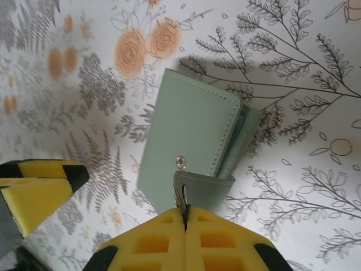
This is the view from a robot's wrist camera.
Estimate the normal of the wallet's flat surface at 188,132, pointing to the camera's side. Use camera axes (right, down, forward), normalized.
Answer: (-0.72, 0.03, -0.70)
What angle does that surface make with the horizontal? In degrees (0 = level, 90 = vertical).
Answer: 9°
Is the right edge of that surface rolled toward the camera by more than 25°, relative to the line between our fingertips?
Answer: Yes
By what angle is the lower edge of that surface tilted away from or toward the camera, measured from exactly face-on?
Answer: Away by 2°
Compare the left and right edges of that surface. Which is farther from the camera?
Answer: Left
